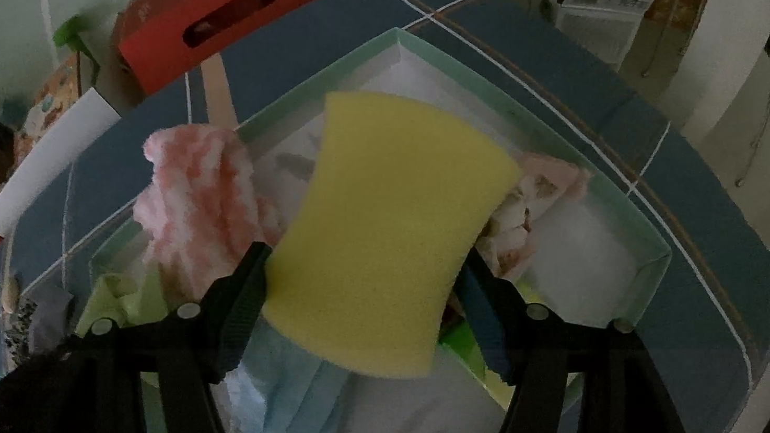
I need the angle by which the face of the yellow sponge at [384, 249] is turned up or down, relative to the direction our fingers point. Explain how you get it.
Normal (right, down, forward): [-0.10, -0.07, -0.99]
Fingers: [-0.08, -0.41, 0.91]
Result: 29° up
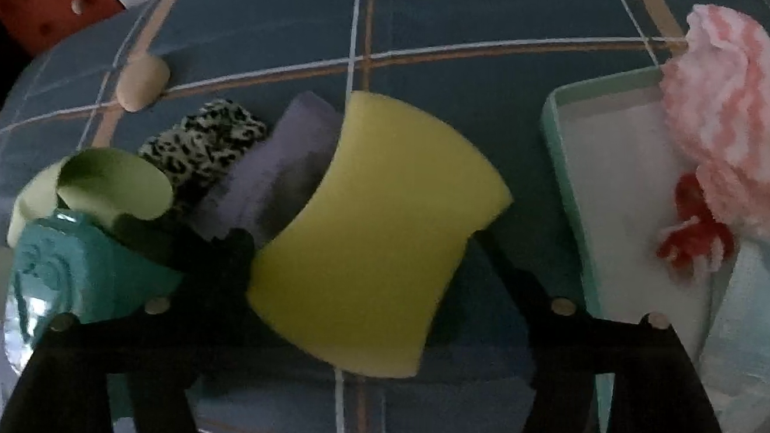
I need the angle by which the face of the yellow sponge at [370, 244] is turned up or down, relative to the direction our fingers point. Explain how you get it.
Normal (right, down, forward): [0.19, -0.05, -0.98]
Fingers: [-0.08, -0.46, 0.89]
Result: 30° up
